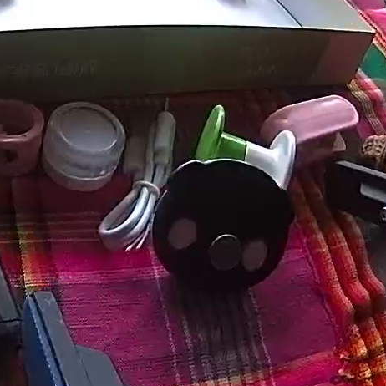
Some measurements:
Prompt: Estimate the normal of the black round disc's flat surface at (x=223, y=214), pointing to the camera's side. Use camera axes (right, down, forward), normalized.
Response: x=0.23, y=0.21, z=-0.95

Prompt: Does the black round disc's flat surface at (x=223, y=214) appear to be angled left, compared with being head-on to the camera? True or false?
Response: false

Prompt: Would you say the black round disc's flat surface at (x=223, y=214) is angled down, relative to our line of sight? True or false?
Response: true

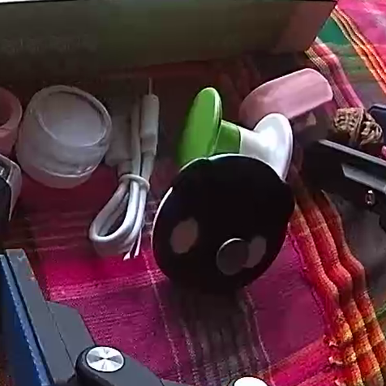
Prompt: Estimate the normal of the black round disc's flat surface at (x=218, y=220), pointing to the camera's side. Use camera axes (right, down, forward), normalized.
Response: x=0.41, y=0.31, z=-0.86

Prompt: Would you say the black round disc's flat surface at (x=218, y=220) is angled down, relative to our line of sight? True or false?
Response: true

